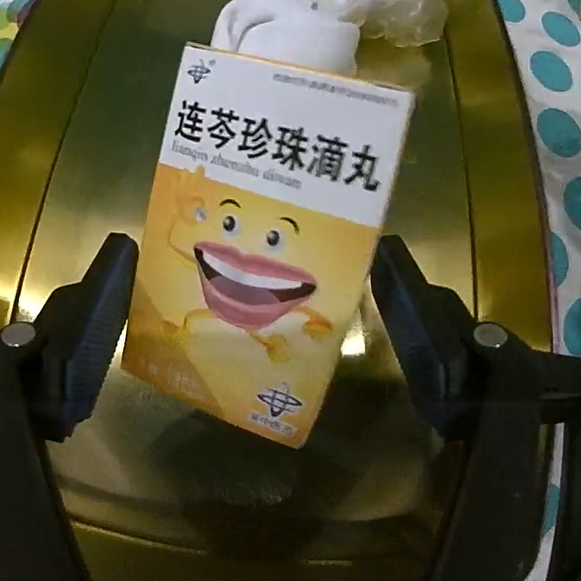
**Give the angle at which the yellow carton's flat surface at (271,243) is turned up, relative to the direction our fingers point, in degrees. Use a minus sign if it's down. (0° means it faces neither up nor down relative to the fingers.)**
18

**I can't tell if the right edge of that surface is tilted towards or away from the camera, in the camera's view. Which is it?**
Towards the camera

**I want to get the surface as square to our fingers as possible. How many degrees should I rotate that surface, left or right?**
Turn it right by 24°

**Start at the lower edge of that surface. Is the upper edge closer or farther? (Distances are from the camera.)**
Closer

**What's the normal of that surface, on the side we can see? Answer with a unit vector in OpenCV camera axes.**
(-0.31, 0.31, -0.90)

